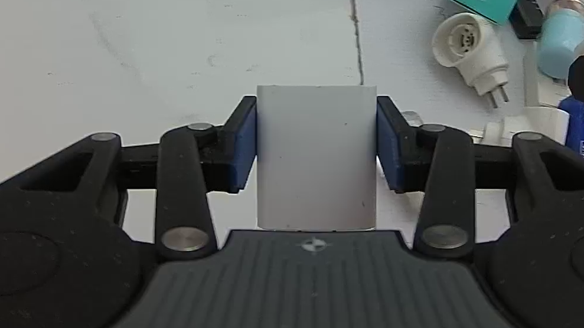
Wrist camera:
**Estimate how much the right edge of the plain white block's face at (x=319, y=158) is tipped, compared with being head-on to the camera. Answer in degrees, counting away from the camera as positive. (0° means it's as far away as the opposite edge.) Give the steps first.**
Normal (right, down, forward): [-0.07, 0.23, -0.97]
Result: 0

